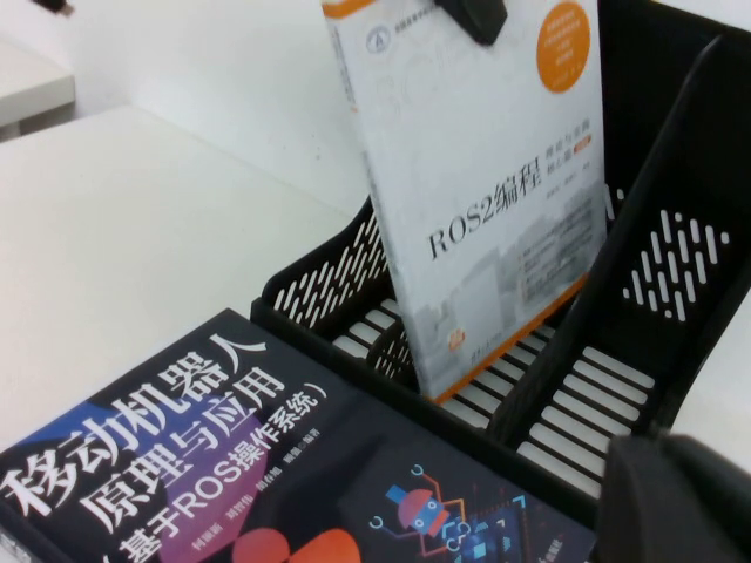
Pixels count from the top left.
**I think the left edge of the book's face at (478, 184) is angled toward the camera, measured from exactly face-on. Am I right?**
yes

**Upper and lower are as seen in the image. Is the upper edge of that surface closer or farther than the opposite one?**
closer

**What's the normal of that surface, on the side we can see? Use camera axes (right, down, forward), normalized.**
x=0.70, y=0.29, z=-0.65

